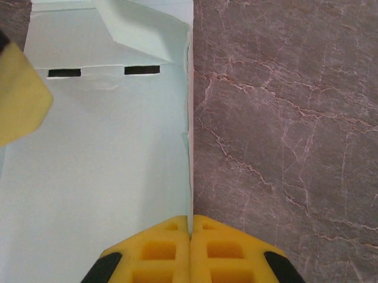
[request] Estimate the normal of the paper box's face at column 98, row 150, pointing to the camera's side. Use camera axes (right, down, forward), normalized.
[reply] [0.05, -0.20, -0.98]
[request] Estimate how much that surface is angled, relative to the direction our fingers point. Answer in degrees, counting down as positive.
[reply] -38
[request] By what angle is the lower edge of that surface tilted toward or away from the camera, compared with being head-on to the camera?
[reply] Toward the camera by 10°
